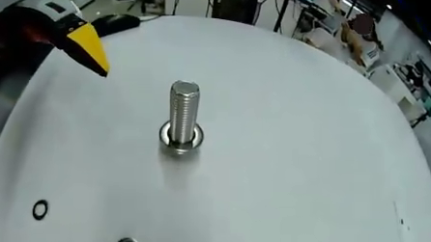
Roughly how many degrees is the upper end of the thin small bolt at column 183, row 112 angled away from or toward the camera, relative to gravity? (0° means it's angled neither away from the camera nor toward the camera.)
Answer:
2° away
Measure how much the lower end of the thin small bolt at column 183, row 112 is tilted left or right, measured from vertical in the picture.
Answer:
5° left
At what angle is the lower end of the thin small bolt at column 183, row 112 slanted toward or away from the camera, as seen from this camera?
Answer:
43° away
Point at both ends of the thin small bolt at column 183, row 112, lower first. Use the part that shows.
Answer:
column 180, row 142 and column 185, row 82
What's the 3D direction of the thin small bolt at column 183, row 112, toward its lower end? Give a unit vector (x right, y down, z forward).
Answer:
x=-0.20, y=0.71, z=0.67
